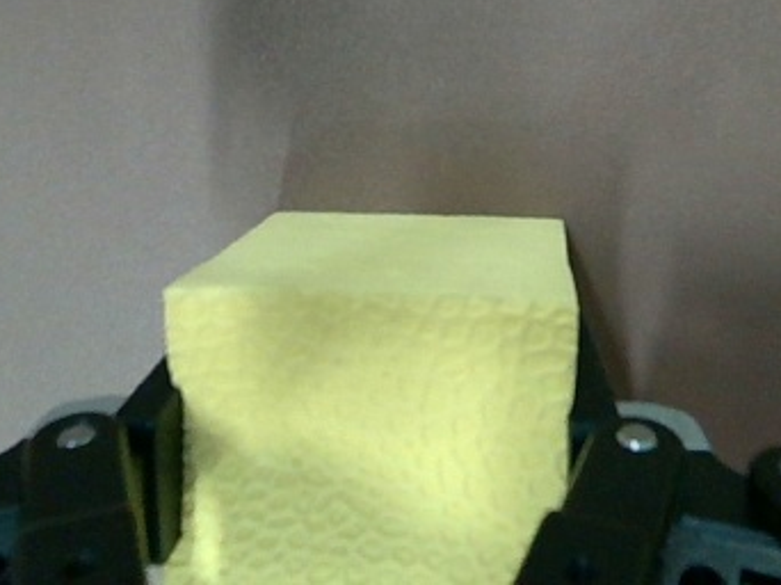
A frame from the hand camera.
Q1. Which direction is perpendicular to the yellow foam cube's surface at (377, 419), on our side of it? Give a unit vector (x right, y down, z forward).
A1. [-0.13, 0.30, -0.94]

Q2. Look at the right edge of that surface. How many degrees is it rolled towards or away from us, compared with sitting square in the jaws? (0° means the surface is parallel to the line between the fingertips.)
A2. Towards us by 4 deg.

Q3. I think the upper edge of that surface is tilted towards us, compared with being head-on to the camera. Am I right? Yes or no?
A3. Yes.

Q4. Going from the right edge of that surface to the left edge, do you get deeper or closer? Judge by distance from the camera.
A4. Deeper.

